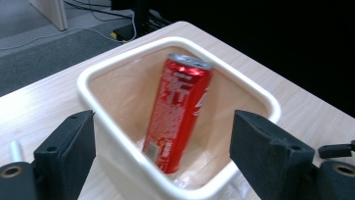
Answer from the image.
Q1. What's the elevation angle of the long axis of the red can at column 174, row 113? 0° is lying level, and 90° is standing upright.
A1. 63 degrees

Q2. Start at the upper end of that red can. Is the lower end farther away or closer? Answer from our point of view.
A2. farther away

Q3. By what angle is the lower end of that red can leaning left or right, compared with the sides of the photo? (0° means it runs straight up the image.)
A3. 17 degrees left

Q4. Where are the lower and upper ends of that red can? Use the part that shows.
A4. column 157, row 170 and column 191, row 56

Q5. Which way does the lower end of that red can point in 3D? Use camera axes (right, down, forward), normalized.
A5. [-0.27, 0.91, 0.32]

